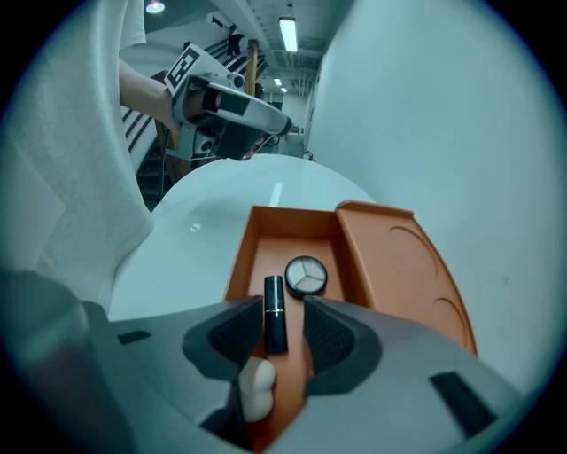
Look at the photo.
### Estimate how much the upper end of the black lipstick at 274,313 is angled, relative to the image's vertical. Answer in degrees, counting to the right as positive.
-2

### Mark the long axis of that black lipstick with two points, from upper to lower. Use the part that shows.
273,276 and 275,354

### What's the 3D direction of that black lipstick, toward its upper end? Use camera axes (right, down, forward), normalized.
x=-0.05, y=-0.76, z=0.64

